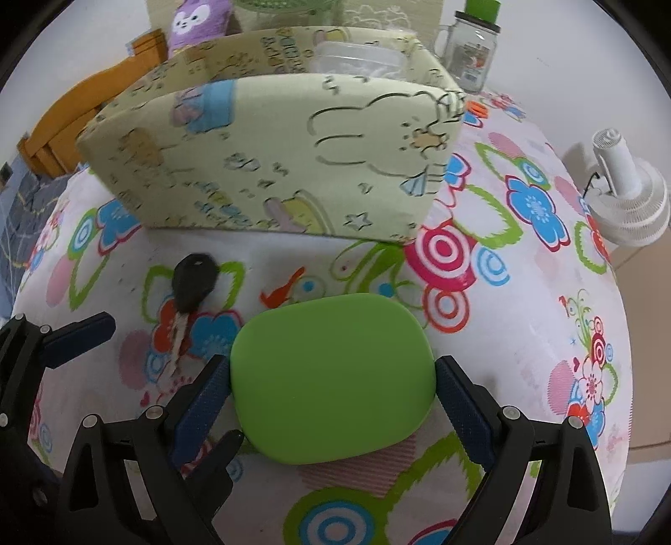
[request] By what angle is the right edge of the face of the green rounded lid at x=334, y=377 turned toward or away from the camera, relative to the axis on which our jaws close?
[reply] Toward by 1°
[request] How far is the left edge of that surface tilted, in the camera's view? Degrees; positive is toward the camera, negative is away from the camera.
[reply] -1
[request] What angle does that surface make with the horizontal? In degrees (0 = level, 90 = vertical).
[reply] 3°
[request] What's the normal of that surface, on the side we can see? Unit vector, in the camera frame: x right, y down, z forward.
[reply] x=-0.01, y=-0.42, z=-0.91
